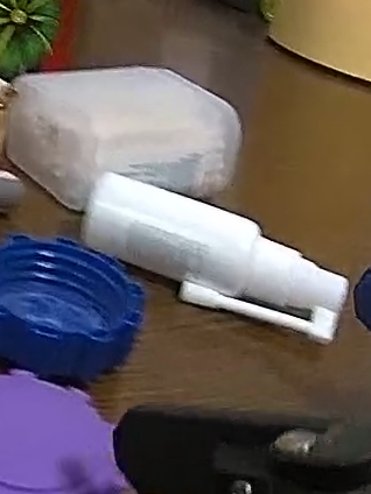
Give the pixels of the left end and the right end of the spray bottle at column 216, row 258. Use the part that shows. column 88, row 200 and column 340, row 320
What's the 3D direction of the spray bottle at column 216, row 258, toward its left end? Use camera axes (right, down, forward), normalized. x=-0.92, y=-0.40, z=-0.04
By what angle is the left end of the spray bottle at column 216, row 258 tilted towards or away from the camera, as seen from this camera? 5° towards
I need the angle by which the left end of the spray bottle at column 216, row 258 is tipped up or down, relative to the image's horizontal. 25° up
